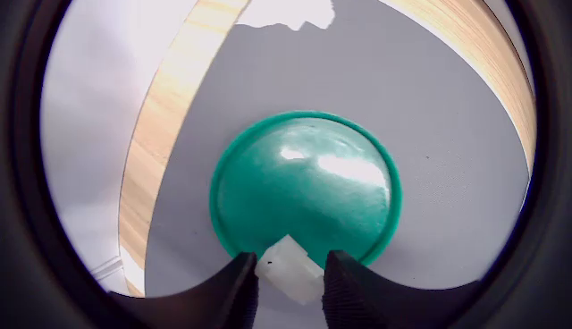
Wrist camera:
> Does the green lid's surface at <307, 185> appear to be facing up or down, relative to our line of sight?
Down.
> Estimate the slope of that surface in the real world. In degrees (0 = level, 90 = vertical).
1°.
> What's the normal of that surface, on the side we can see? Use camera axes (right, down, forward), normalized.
(-0.12, 0.11, -0.99)
